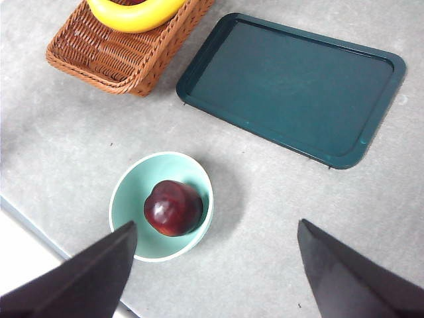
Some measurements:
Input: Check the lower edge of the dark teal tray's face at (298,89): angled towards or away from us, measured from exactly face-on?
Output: Towards us.
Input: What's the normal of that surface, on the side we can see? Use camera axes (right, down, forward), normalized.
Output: (-0.28, -0.36, -0.89)
